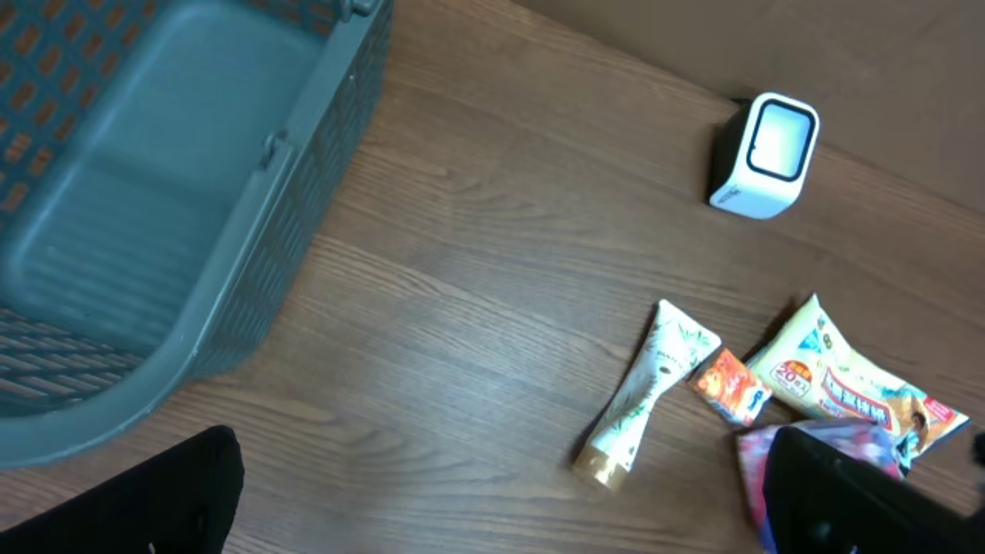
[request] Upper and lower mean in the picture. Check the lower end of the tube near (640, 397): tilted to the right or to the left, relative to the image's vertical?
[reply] To the left
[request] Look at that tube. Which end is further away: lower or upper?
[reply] The upper end
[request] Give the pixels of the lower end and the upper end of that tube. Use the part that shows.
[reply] (587, 480) and (691, 315)
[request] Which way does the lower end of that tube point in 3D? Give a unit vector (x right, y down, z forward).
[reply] [-0.61, 0.69, -0.39]
